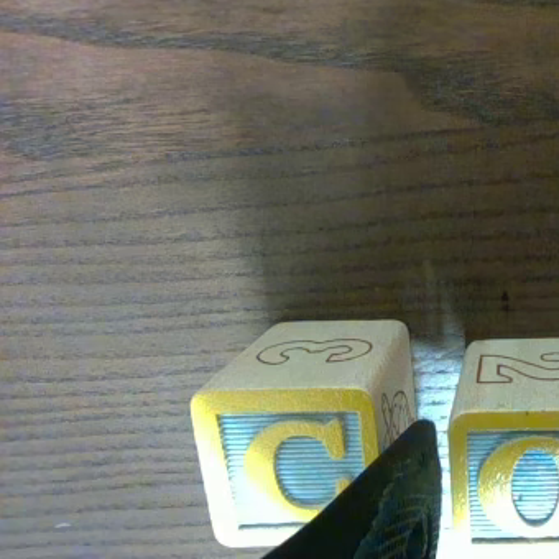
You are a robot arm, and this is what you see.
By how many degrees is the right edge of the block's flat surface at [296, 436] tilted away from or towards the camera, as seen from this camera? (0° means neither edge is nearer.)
21° towards the camera.

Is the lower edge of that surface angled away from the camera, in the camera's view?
Yes.

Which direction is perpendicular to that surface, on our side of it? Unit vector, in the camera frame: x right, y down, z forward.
x=-0.37, y=0.25, z=-0.90

